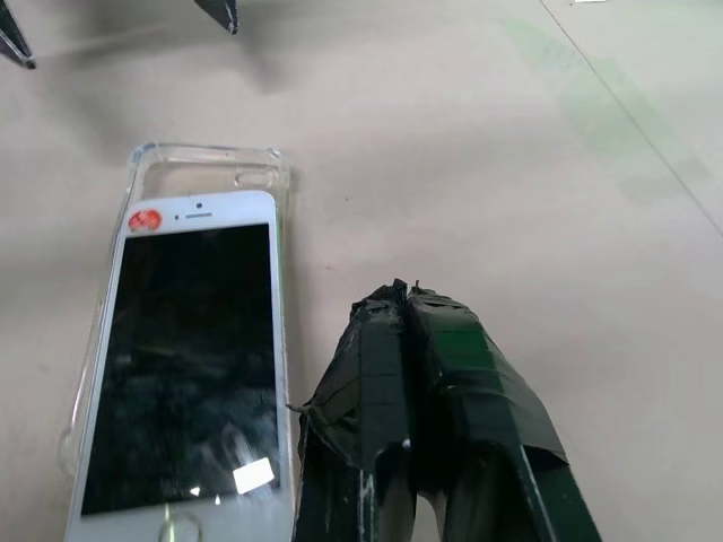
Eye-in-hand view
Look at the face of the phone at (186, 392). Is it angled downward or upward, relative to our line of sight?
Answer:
Up
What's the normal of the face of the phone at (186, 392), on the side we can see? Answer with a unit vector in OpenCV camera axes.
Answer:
x=0.08, y=-0.50, z=-0.86
